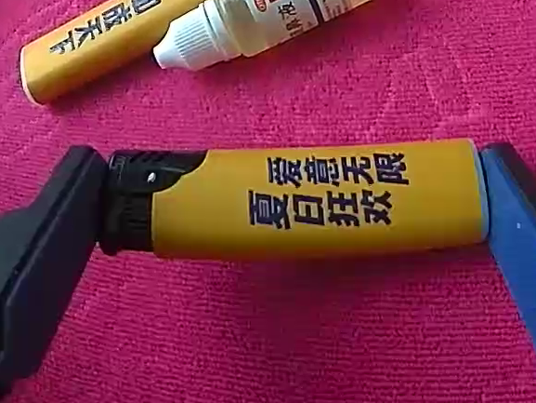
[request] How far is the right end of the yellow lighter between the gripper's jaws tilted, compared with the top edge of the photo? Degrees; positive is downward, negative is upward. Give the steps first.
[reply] Ends: right (487, 193); left (101, 199)
Result: -1
